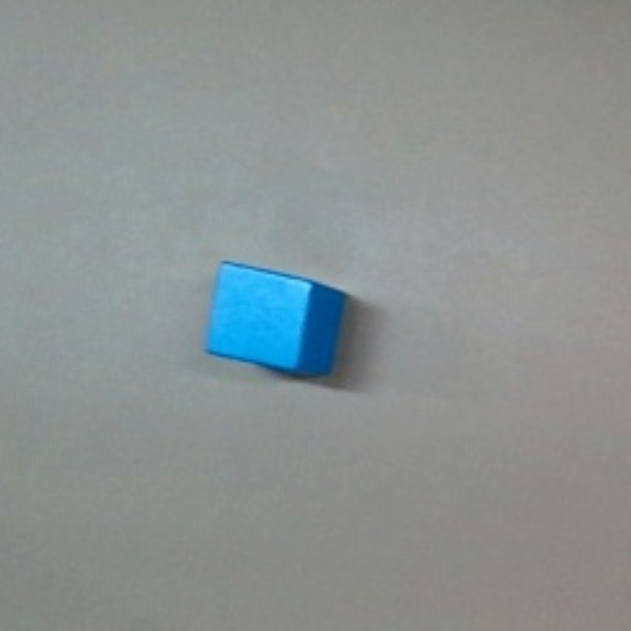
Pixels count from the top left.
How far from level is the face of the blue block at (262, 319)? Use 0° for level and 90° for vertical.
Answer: 1 degree
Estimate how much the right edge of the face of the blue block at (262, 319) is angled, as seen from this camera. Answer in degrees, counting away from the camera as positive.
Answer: -22
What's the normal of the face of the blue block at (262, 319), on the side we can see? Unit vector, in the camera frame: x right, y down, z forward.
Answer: x=-0.32, y=-0.08, z=-0.94
